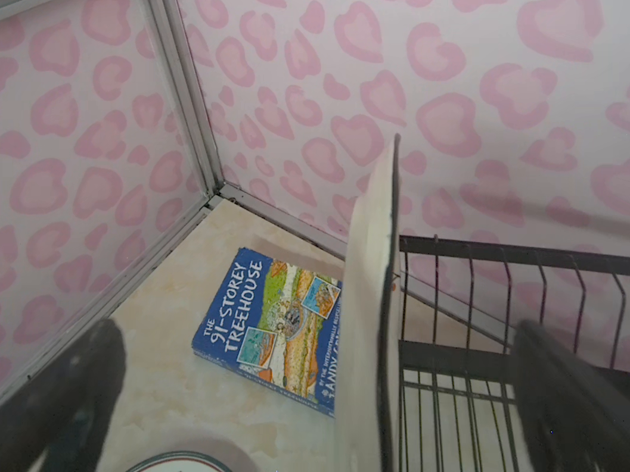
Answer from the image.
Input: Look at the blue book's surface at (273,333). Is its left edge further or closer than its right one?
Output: Further
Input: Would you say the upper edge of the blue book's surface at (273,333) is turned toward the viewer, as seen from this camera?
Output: No
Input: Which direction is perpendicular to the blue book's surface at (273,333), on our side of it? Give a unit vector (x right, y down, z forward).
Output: [-0.11, -0.54, -0.83]
